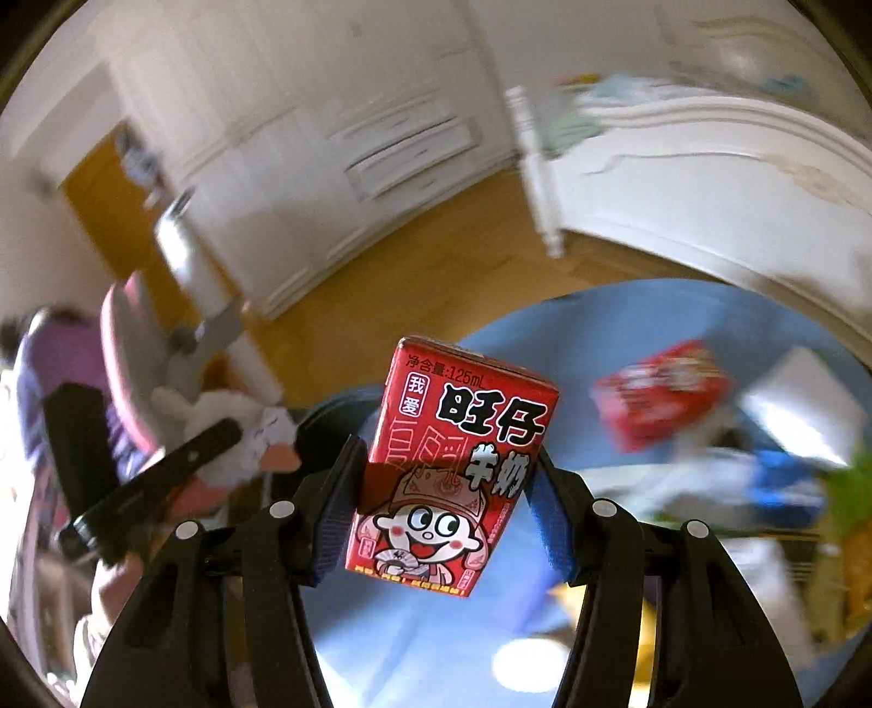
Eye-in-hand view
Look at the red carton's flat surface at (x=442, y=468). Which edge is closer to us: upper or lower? The upper edge
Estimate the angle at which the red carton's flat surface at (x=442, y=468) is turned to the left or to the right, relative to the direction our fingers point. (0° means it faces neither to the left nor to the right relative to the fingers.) To the left by 2°
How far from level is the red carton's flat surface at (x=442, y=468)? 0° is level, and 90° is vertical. 49°
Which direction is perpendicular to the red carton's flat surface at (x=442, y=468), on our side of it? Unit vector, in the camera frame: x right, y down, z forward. x=-0.03, y=0.10, z=-0.99
